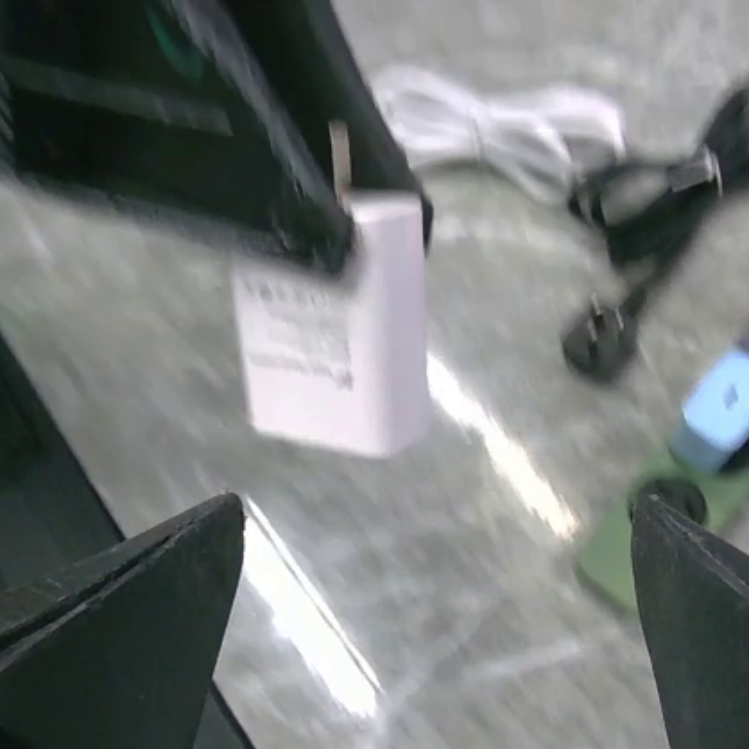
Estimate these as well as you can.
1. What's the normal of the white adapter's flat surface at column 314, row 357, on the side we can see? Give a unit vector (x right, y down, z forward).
[-0.49, 0.32, -0.81]
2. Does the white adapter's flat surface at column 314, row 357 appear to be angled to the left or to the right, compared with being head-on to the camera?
to the left
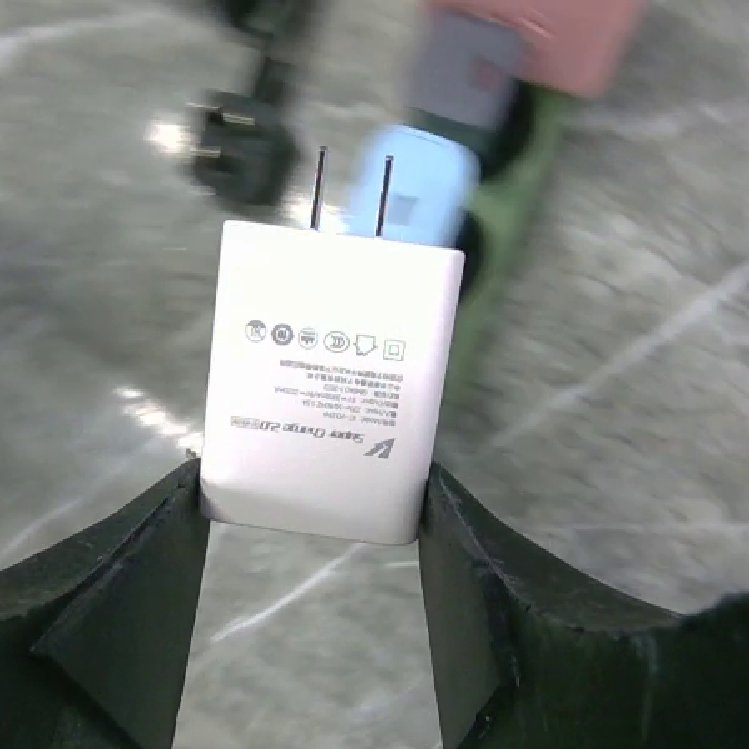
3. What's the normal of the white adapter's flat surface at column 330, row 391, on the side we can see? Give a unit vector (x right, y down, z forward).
[-0.02, 0.18, -0.98]
